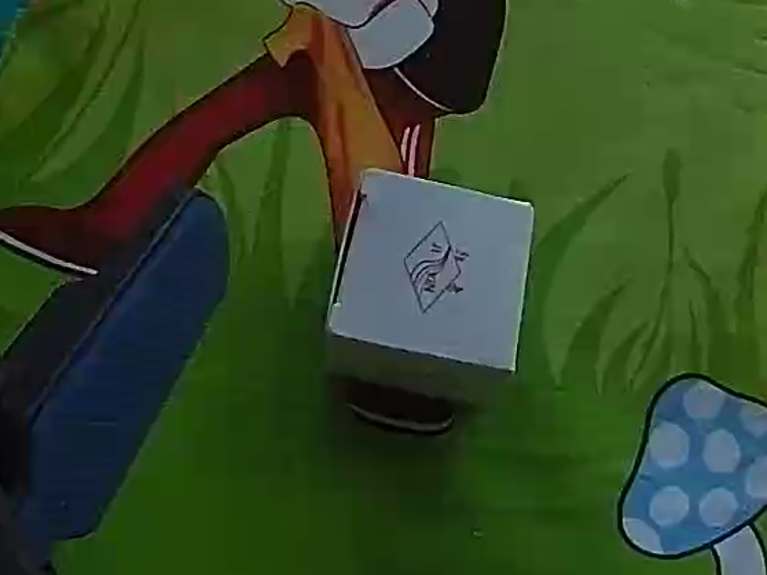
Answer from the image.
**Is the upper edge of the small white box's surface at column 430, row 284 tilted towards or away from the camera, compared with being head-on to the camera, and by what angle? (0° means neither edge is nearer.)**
16° away

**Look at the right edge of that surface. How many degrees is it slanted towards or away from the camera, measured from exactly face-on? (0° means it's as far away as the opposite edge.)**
8° away

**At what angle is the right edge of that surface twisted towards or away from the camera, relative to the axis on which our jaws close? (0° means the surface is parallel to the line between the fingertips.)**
14° away

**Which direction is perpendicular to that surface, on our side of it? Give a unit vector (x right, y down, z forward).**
x=0.08, y=-0.27, z=-0.96

